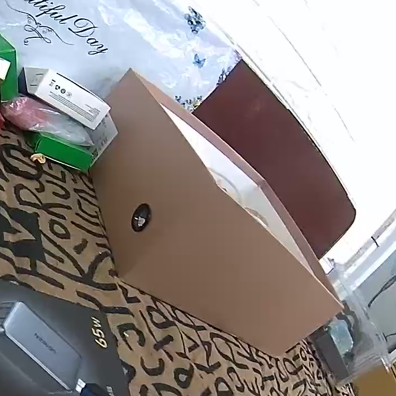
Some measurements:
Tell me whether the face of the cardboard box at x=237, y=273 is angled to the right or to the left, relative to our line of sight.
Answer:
right
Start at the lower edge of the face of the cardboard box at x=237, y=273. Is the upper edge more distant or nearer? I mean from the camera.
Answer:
nearer
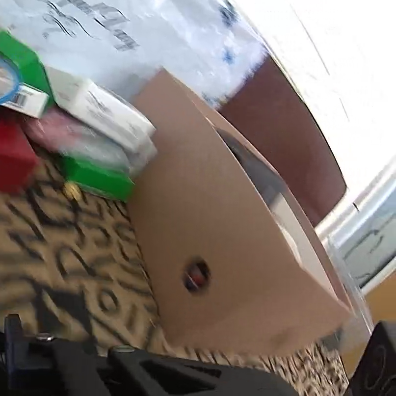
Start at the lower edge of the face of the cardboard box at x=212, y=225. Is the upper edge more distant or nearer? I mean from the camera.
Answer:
more distant
